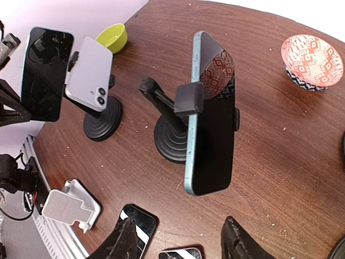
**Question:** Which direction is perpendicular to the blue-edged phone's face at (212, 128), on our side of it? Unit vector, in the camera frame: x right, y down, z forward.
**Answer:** [0.73, -0.03, -0.68]

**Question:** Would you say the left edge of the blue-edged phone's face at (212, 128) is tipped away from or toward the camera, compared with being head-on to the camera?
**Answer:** toward the camera

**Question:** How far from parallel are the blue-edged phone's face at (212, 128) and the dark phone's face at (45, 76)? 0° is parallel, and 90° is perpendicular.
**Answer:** 34°

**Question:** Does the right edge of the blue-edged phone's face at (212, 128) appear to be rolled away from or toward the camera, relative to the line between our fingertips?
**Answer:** away from the camera

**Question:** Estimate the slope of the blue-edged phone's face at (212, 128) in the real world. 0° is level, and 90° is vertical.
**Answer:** 70°

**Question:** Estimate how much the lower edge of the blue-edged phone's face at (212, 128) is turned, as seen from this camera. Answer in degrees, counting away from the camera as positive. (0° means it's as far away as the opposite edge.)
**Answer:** -4

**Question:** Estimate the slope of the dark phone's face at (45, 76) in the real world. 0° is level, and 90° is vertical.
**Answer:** 77°

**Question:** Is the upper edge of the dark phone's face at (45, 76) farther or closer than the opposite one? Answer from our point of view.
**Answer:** closer

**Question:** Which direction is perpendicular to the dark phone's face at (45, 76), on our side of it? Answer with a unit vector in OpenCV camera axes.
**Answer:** [0.51, 0.52, -0.69]

